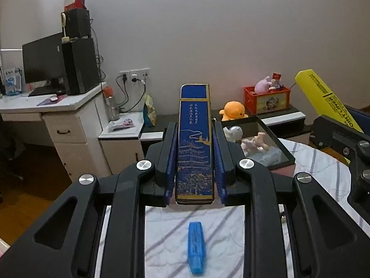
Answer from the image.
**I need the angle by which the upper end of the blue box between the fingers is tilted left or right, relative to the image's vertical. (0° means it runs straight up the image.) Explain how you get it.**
Ends: upper <194, 84>; lower <195, 204>
Result: left by 1°

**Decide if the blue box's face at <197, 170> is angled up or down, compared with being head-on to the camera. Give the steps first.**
Normal (right, down, forward): [-0.08, -0.49, -0.87]
Result: up

